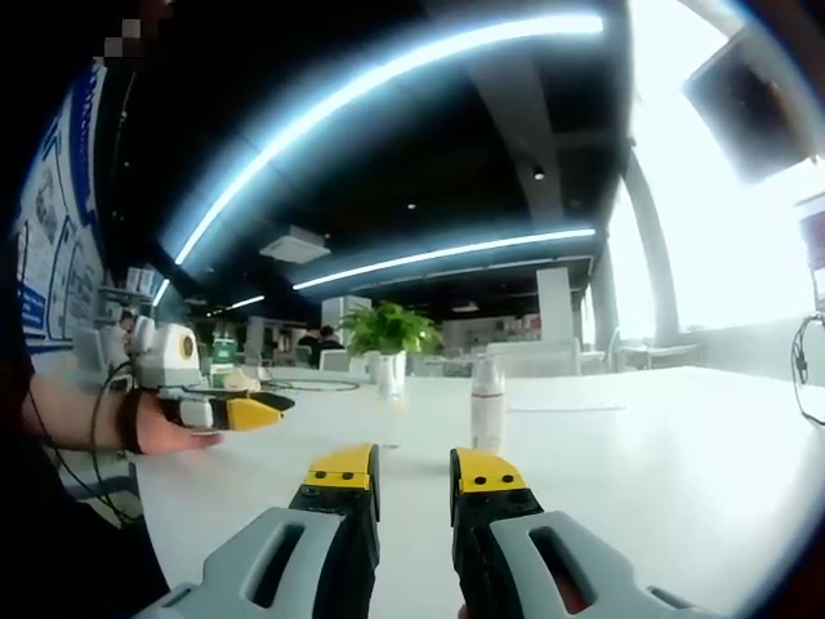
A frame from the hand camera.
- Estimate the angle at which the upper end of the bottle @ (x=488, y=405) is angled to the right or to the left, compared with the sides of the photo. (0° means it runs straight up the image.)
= 1° right.
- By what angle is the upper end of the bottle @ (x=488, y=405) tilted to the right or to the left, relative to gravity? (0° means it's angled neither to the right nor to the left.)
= 1° right.
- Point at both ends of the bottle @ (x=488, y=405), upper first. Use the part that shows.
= (x=488, y=355) and (x=487, y=454)
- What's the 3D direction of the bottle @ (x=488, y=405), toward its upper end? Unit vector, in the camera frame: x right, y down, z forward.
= (0.02, -0.97, 0.24)
